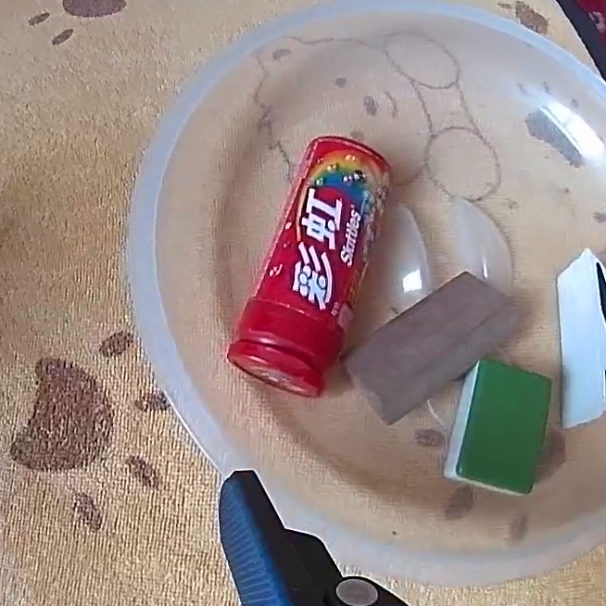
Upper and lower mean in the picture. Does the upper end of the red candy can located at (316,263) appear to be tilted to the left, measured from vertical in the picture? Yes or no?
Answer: No
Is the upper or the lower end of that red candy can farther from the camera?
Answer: The upper end
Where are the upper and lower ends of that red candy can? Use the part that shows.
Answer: (355,141) and (271,384)
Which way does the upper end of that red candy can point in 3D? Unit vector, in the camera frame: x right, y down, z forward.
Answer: x=0.33, y=-0.89, z=0.31
